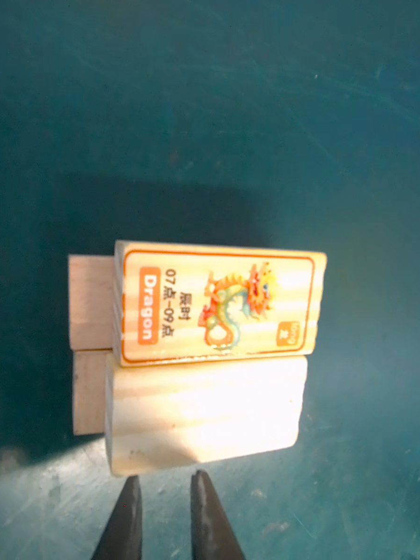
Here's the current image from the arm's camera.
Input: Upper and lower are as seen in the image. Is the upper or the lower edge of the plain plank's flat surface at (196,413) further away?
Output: Lower.
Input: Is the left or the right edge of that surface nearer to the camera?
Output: Left.
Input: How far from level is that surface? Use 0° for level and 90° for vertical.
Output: 1 degree.
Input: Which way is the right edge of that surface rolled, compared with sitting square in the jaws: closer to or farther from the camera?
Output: Farther.
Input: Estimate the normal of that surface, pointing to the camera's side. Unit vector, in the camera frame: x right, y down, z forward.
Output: [0.42, 0.11, -0.90]
